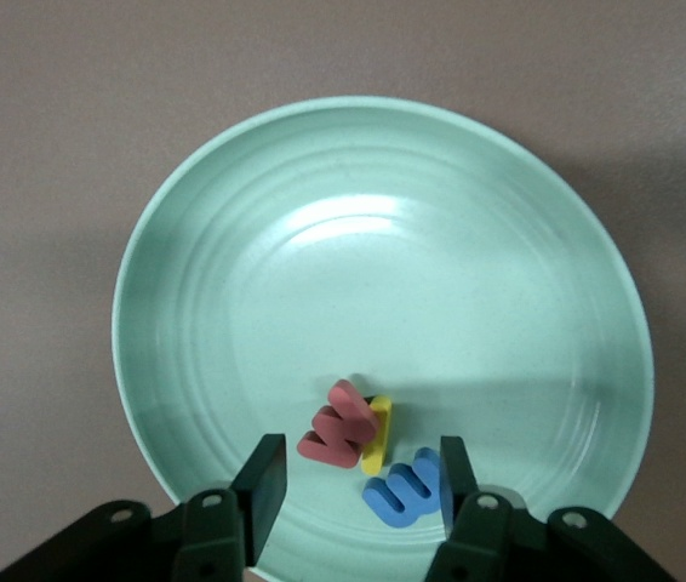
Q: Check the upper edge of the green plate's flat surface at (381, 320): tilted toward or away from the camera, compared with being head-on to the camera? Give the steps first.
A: Normal (right, down, forward): x=-0.29, y=0.24, z=-0.93
Result: toward
